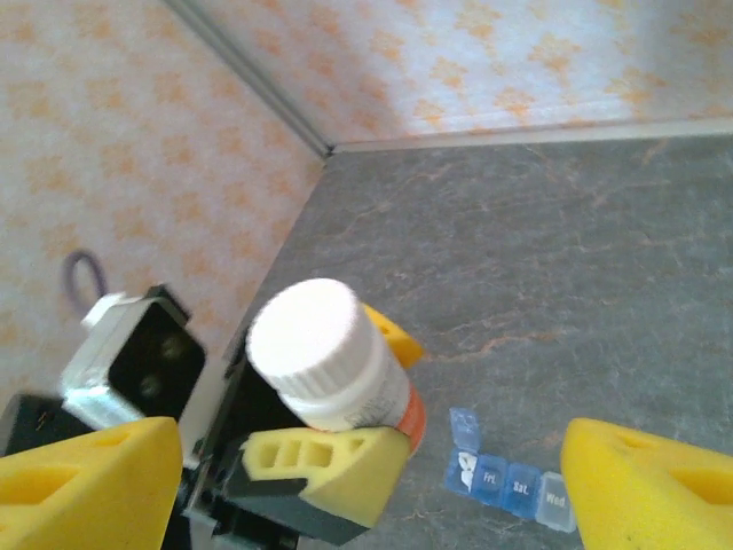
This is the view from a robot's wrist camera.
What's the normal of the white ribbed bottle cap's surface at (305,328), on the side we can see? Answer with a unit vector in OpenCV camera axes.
[-0.33, -0.62, -0.71]
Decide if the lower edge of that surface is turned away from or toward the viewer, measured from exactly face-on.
toward
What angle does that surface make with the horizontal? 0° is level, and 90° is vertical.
17 degrees
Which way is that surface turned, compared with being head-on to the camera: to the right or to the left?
left
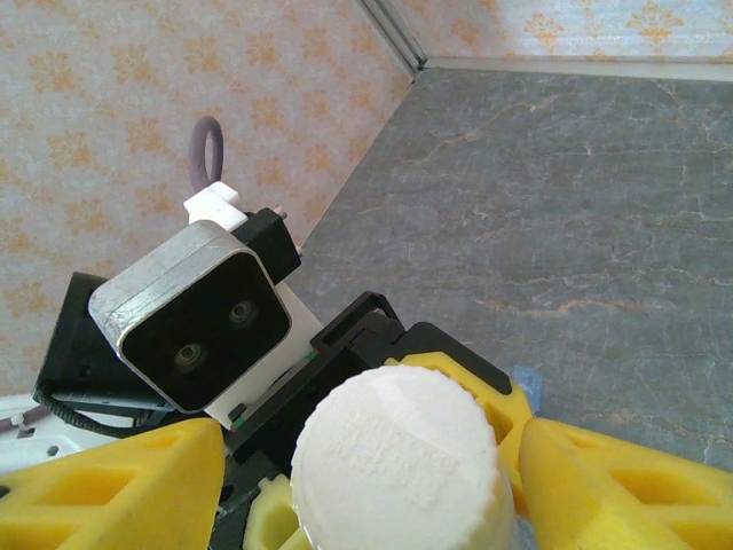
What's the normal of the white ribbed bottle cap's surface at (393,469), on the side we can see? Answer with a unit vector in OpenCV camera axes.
[-0.20, -0.60, -0.78]
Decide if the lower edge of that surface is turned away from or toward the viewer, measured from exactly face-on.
toward
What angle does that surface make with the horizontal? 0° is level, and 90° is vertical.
26 degrees
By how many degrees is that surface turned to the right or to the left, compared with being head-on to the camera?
left by 9 degrees
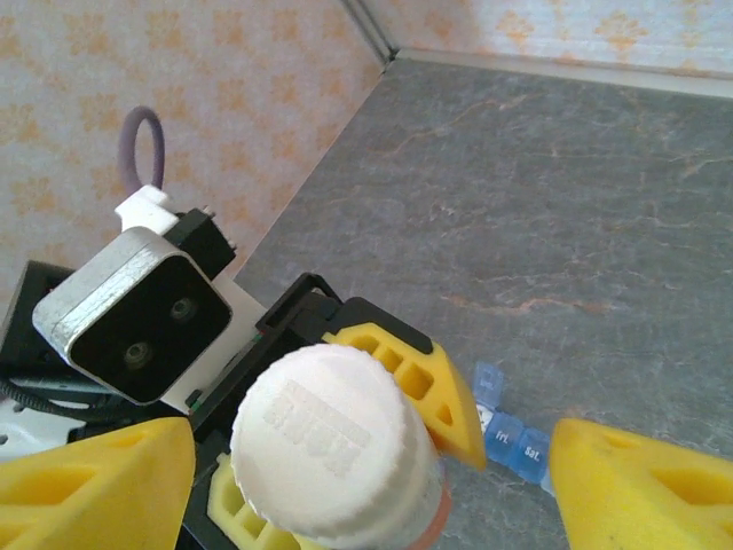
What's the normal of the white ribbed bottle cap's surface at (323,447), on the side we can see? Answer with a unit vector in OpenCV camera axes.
[-0.15, -0.48, -0.86]
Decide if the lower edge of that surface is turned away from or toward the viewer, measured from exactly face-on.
toward
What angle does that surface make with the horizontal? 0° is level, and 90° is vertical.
24 degrees
